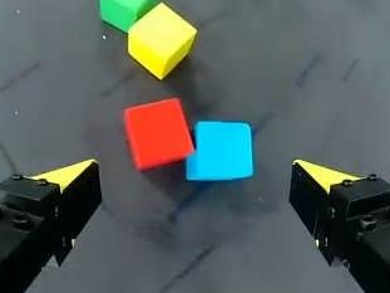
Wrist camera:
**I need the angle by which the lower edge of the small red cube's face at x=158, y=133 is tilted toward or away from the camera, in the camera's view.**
9° toward the camera.

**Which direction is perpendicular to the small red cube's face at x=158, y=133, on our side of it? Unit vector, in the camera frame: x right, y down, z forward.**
x=0.18, y=-0.11, z=-0.98

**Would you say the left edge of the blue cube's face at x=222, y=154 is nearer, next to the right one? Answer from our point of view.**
Yes.

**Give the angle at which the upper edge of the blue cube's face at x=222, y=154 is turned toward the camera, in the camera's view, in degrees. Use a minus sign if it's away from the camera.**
-6

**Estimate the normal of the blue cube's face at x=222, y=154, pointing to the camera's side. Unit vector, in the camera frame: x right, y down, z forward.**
x=0.15, y=-0.12, z=-0.98

